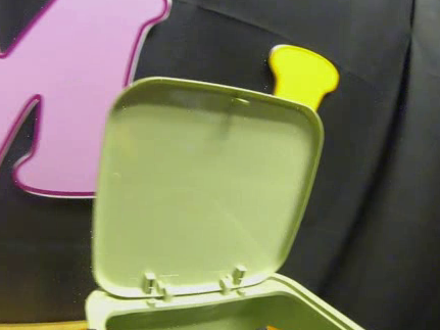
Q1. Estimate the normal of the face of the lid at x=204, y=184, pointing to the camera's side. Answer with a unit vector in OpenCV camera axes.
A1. x=0.51, y=0.28, z=-0.82

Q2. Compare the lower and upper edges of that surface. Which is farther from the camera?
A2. The lower edge

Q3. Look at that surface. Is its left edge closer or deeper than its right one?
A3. Closer

